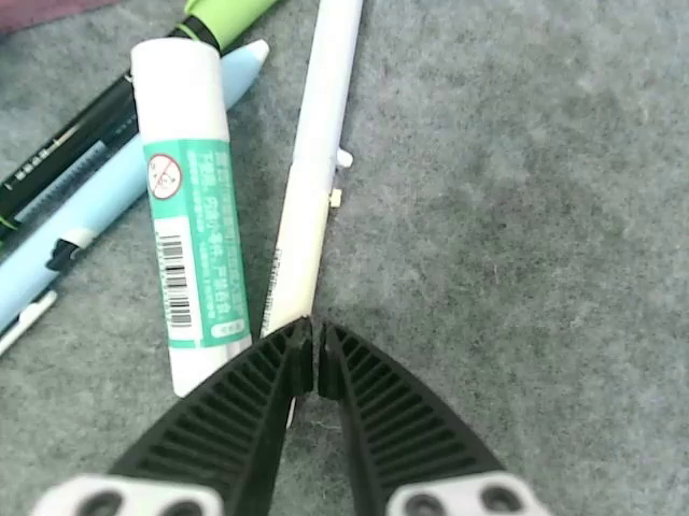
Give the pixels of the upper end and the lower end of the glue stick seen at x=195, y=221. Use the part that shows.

x=172, y=38 and x=215, y=390

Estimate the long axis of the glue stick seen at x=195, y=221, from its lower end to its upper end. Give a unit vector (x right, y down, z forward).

[-0.08, -0.99, -0.13]

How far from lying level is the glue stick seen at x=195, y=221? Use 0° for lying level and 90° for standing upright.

12 degrees

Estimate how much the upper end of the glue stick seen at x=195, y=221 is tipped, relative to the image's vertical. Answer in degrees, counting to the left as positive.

7

